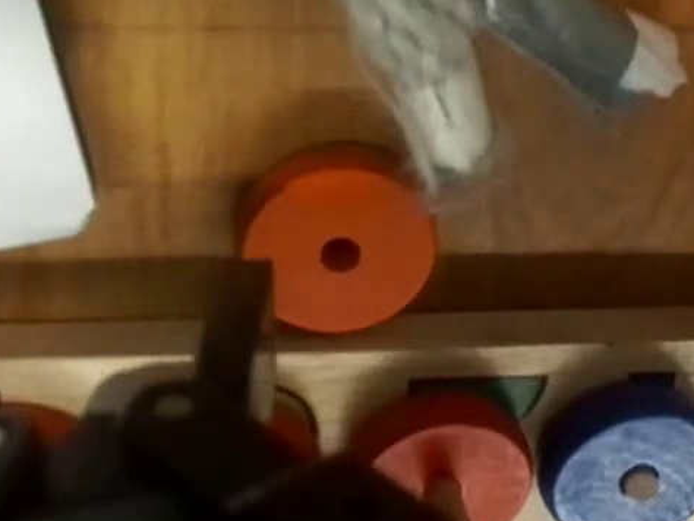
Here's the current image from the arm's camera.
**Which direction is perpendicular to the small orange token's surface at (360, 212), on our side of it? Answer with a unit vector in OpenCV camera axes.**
x=0.11, y=0.53, z=-0.84

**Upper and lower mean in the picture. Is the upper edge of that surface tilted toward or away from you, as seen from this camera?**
Toward.

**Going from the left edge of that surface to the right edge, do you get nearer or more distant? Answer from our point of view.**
More distant.

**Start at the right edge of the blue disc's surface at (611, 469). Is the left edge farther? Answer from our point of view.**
No.

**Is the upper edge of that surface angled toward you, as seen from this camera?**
Yes.

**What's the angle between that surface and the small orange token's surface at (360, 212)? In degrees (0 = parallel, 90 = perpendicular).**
3°.

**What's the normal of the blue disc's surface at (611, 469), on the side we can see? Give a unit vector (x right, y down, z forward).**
x=0.13, y=0.48, z=-0.87

